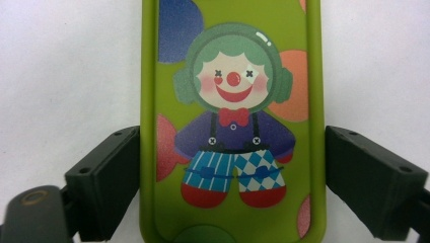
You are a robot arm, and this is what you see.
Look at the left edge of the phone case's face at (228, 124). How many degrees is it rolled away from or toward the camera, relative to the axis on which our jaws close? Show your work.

Normal (right, down, forward): x=0.02, y=-0.04, z=-1.00
Line between the fingertips: x=1.00, y=0.00, z=0.00
Result: 1° toward the camera

